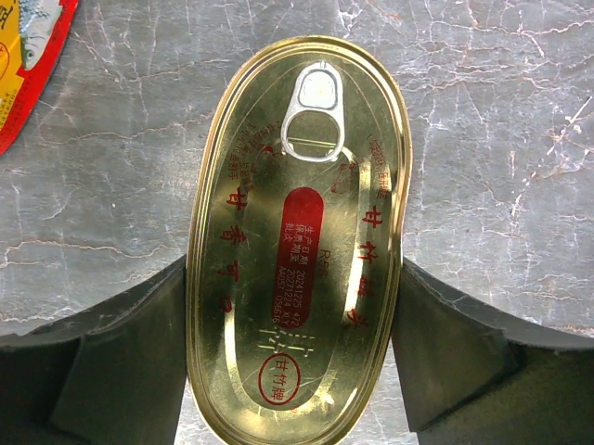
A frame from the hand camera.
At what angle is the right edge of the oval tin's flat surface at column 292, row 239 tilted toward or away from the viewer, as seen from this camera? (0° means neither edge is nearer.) 1 deg toward
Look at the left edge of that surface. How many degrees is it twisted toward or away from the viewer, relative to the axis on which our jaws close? 1 deg away
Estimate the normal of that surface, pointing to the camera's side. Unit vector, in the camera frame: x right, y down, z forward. [0.00, 0.05, -1.00]
